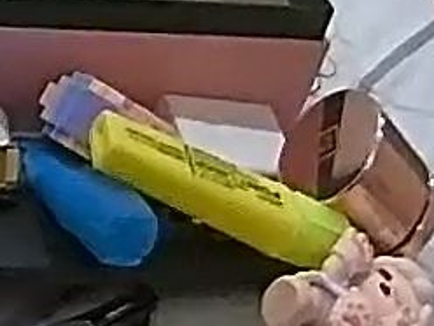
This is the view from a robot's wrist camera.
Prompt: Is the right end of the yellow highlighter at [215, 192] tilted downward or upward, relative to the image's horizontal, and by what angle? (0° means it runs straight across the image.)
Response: 26 deg downward

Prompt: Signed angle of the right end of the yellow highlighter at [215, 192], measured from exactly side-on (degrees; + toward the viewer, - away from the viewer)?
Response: -28

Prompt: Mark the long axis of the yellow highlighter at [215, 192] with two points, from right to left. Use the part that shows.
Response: [338, 252] and [90, 133]

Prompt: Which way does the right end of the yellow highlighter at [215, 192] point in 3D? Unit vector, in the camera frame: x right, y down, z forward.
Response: [0.81, 0.38, 0.45]

